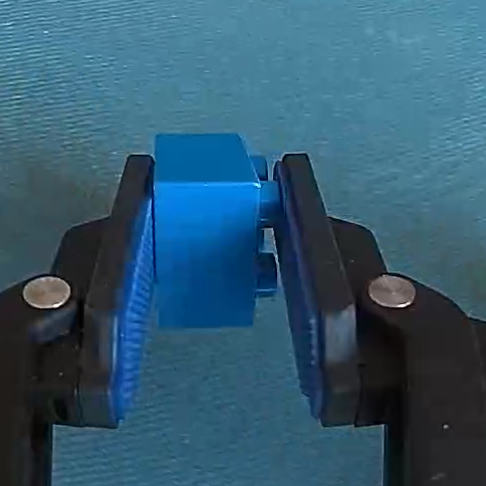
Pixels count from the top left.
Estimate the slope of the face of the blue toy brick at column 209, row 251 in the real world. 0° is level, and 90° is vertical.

47 degrees

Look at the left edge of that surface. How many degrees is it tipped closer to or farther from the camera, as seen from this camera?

0 degrees

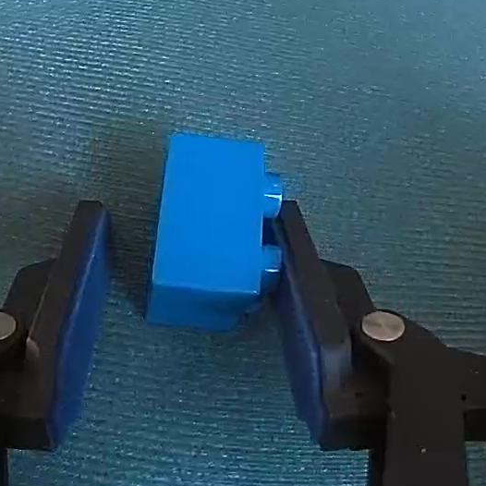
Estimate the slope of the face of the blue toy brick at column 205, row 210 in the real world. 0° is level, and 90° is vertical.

4 degrees

